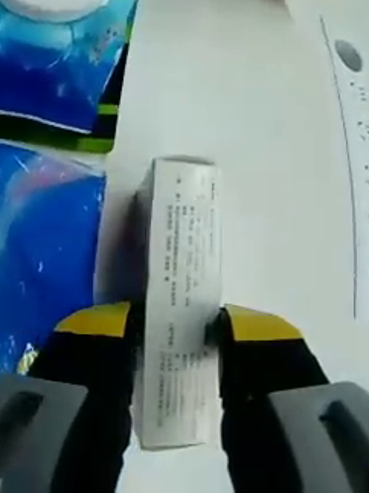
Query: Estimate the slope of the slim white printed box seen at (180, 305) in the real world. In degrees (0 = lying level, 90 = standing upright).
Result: 15 degrees
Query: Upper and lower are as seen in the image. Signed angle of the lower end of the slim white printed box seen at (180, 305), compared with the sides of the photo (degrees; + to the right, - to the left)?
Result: -1
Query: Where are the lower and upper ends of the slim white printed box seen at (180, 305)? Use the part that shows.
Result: (177, 449) and (183, 157)
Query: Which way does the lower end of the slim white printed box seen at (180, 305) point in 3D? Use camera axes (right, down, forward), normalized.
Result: x=-0.01, y=0.96, z=-0.29
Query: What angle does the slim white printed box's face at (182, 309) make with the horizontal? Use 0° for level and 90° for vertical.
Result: 17 degrees
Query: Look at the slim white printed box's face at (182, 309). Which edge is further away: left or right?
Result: right
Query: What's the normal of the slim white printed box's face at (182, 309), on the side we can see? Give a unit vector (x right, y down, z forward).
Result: x=0.27, y=-0.29, z=-0.92
